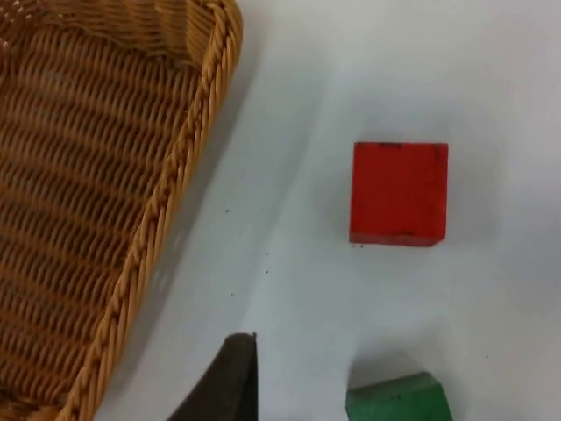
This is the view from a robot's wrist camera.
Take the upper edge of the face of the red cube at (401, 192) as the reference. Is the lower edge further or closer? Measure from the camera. Closer.
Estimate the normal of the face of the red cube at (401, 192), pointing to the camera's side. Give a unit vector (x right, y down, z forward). (-0.14, -0.18, -0.97)
